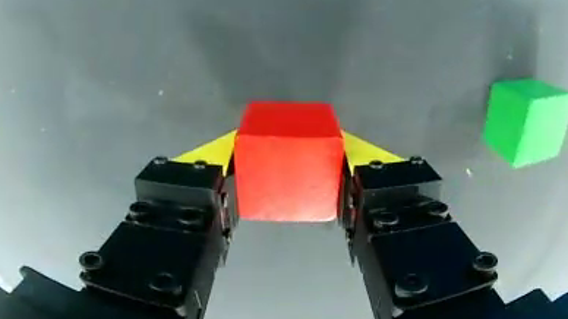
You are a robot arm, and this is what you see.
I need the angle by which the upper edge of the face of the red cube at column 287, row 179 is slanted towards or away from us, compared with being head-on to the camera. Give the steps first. Normal (right, down, forward): (-0.06, 0.43, -0.90)
Result: Towards by 29°
